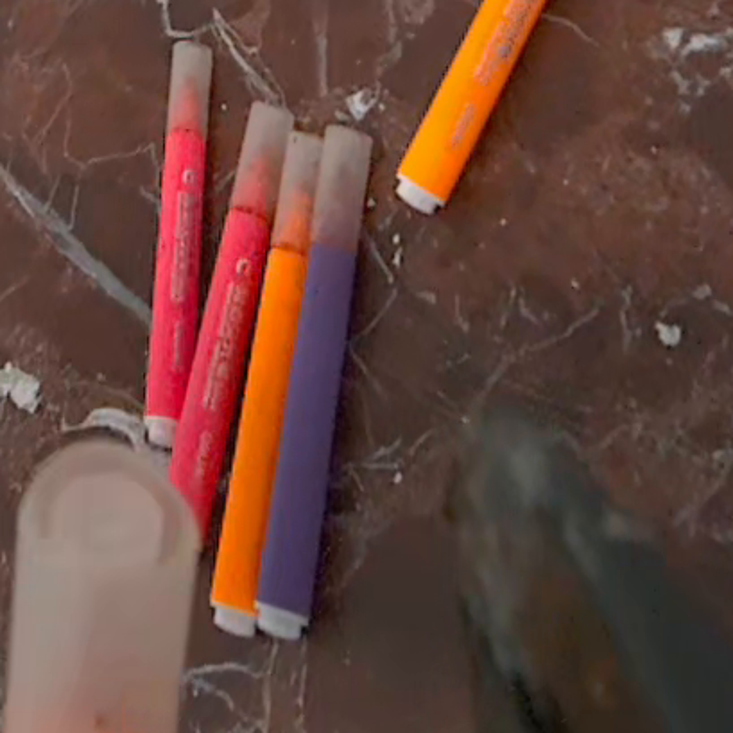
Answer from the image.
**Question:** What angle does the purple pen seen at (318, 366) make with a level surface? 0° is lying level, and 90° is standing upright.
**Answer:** 1 degree

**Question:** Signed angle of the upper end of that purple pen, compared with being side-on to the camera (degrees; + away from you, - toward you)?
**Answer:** 9

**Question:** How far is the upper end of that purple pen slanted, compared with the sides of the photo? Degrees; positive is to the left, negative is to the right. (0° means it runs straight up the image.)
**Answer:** -8

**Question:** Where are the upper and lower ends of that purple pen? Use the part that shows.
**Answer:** (351, 128) and (279, 638)

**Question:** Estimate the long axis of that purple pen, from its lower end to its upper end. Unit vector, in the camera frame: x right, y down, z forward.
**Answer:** (0.18, -0.97, 0.17)

